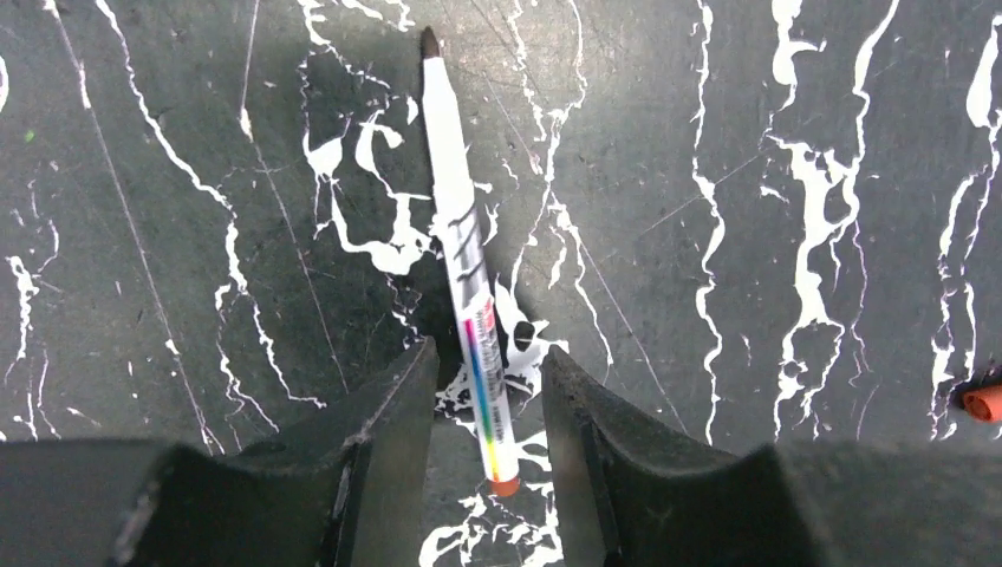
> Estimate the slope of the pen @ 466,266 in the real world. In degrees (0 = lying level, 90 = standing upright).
4°
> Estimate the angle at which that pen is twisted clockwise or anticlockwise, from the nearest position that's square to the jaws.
10° anticlockwise
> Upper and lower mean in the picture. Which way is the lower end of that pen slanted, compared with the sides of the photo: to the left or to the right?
right
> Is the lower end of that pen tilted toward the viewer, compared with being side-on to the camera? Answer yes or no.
no
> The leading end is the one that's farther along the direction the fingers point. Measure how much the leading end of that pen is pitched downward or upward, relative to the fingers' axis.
58° up
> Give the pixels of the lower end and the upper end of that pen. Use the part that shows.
505,496 and 425,27
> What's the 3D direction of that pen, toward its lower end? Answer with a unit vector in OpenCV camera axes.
x=0.14, y=0.95, z=0.29
